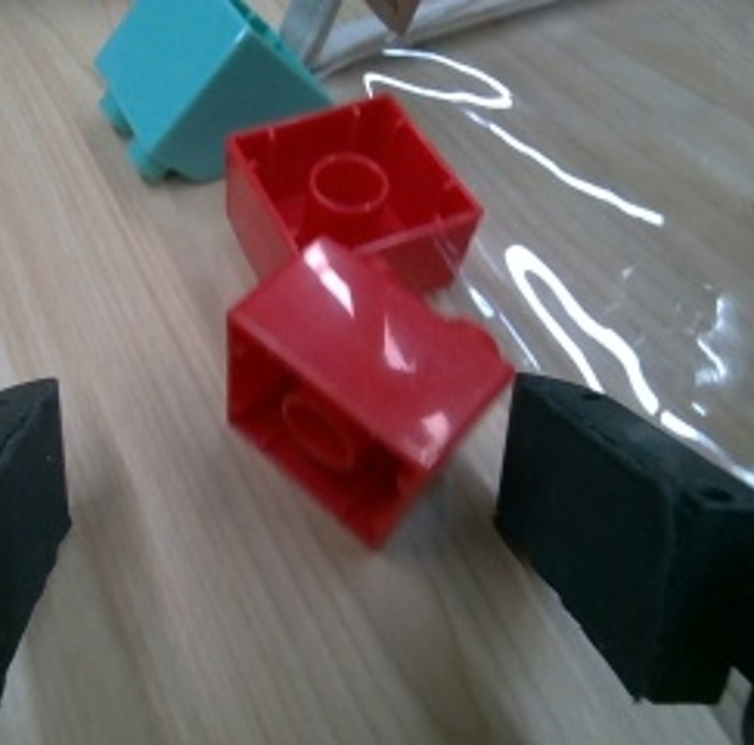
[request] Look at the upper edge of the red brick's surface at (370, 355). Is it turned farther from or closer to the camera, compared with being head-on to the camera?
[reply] farther from the camera
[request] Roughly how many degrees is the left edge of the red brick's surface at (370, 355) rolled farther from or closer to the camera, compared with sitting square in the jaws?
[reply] farther from the camera by 3°
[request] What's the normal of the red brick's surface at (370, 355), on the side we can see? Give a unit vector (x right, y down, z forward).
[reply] [0.15, -0.48, -0.86]
